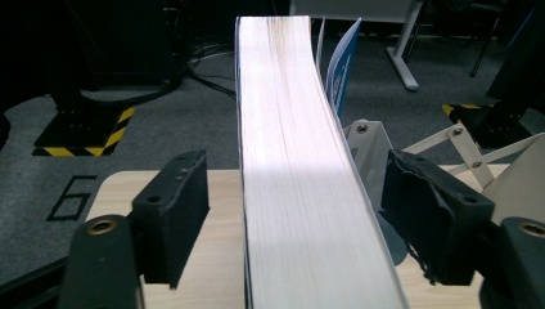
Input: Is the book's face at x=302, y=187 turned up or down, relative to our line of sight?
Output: up
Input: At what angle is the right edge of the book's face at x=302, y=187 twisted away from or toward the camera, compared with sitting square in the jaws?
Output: away from the camera by 2 deg
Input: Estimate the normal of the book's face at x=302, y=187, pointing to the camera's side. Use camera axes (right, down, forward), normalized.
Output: (0.04, -0.68, -0.73)
